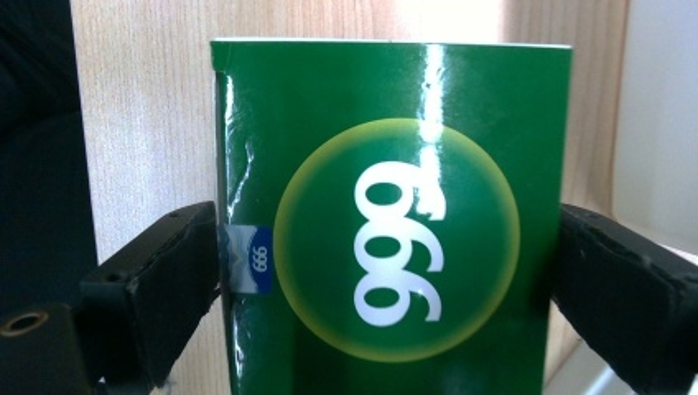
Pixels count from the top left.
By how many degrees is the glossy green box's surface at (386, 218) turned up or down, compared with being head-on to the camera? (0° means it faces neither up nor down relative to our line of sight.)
Down by 11 degrees
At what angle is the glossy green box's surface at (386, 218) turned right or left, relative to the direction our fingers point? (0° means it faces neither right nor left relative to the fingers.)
Right by 2 degrees
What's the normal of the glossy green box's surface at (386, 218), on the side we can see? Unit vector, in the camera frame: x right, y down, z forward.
x=0.04, y=0.13, z=-0.99
